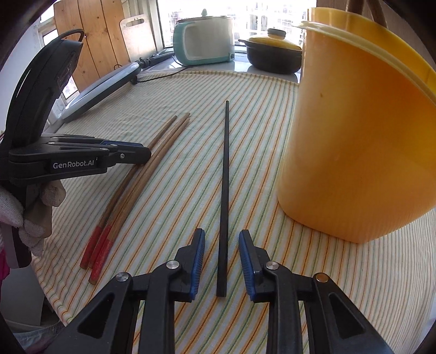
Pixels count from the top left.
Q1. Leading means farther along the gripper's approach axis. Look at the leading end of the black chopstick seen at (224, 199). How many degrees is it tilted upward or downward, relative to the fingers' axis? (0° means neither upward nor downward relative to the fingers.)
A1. 43° upward.

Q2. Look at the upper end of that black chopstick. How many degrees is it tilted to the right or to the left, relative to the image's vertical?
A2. 2° to the right.

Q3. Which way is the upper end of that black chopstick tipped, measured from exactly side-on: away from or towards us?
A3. Away from us.

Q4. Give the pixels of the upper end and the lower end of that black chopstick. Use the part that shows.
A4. (227, 100) and (221, 297)

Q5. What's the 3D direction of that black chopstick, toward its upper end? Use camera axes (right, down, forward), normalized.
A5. (0.05, -0.81, 0.59)

